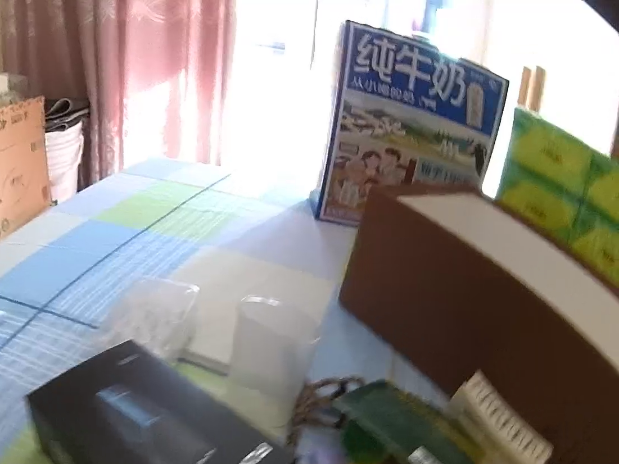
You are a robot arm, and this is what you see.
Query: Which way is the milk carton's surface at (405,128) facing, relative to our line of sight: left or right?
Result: right
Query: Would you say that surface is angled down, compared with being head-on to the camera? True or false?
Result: true
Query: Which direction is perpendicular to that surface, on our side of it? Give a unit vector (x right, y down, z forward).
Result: x=0.09, y=0.40, z=-0.91
